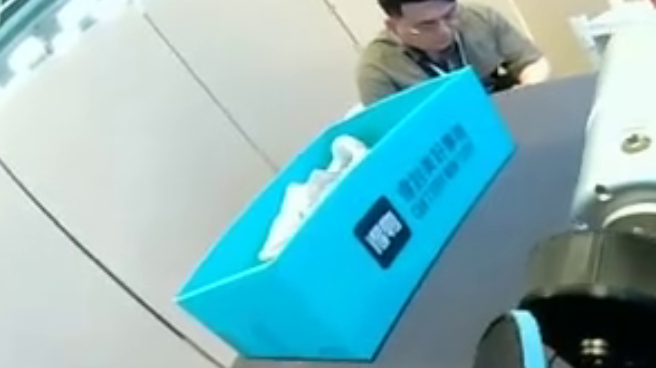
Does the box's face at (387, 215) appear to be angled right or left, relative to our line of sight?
right
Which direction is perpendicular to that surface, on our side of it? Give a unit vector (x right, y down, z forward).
[0.56, -0.22, -0.80]
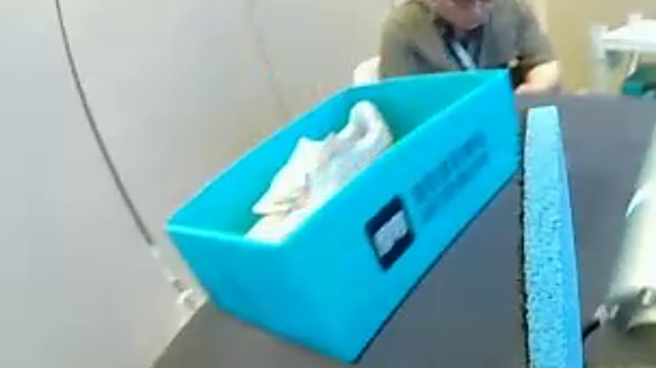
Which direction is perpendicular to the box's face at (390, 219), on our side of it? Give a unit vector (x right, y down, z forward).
[0.63, 0.05, -0.78]
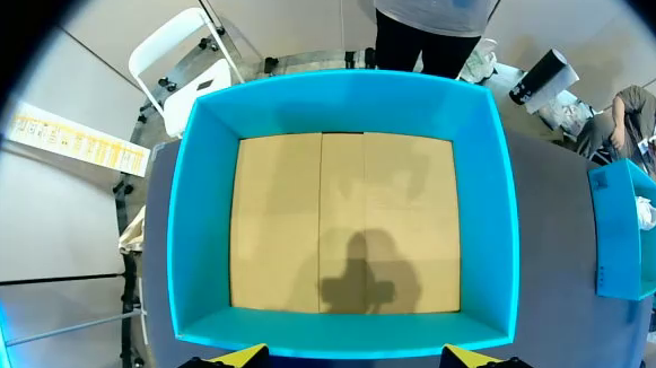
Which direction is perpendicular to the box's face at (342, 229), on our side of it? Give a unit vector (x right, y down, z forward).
[-0.11, -0.30, -0.95]
